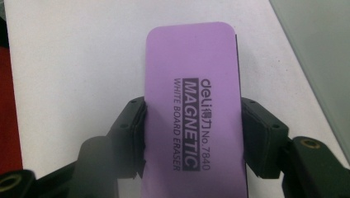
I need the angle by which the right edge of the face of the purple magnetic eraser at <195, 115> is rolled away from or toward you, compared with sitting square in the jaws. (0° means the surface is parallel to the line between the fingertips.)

toward by 8°

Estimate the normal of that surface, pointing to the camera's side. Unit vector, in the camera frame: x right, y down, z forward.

[-0.13, -0.11, -0.99]

